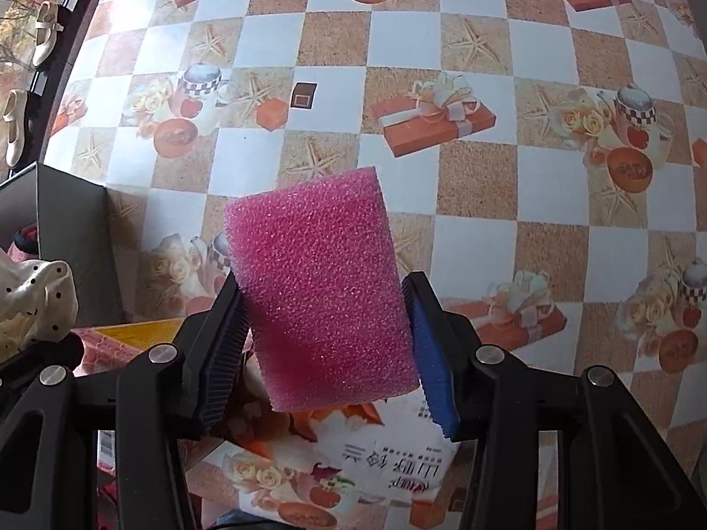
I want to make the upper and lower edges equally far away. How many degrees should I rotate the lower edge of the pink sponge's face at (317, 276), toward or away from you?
Turn it 12° toward me
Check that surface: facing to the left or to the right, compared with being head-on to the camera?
Left
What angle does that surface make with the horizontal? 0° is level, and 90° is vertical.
11°
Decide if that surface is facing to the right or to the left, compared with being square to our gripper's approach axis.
Left
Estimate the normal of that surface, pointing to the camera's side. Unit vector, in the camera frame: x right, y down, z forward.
(-0.08, 0.18, -0.98)
